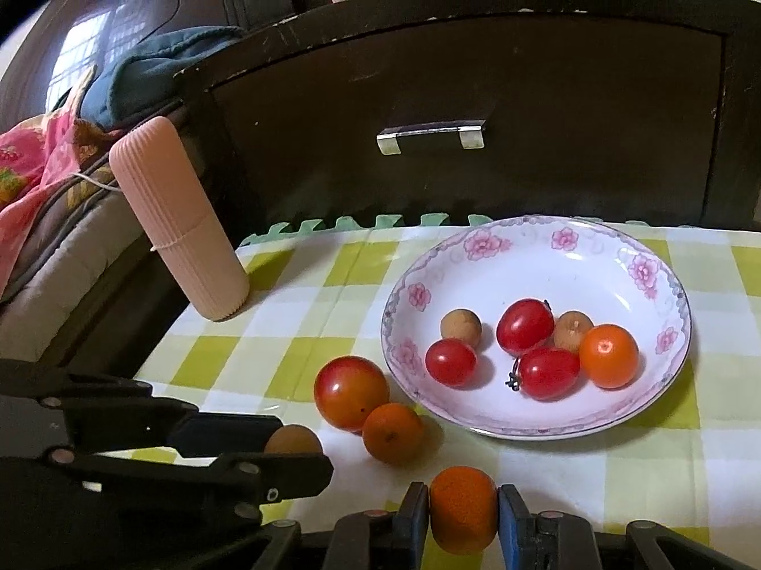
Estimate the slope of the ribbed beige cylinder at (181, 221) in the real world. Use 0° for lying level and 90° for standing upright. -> 86°
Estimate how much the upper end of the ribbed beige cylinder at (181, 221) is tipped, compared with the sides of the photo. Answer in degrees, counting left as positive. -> 29
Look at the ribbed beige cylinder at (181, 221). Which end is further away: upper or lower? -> the lower end
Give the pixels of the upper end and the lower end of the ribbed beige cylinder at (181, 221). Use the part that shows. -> (134, 129) and (235, 311)
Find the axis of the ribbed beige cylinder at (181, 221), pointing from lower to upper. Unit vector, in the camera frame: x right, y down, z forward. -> x=-0.25, y=-0.75, z=-0.61
